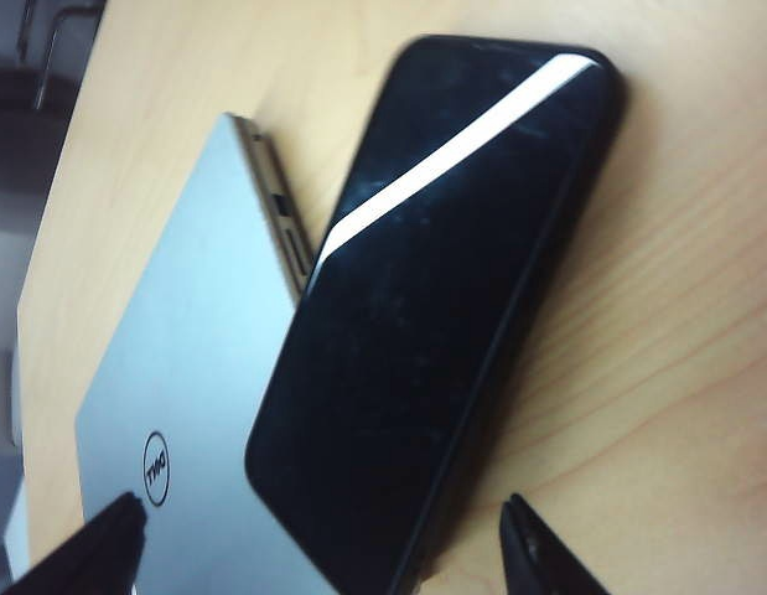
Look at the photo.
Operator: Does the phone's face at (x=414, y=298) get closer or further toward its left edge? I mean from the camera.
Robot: Further
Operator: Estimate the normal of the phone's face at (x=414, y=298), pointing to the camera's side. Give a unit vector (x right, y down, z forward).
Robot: (-0.66, -0.14, -0.74)
